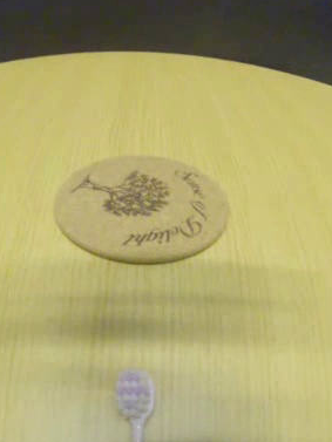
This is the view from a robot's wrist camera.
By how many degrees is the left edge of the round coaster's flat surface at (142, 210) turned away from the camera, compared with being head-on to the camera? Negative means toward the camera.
-5

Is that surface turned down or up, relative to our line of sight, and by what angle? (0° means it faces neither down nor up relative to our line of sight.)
44° up

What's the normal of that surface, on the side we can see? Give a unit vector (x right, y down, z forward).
x=0.11, y=-0.68, z=-0.73

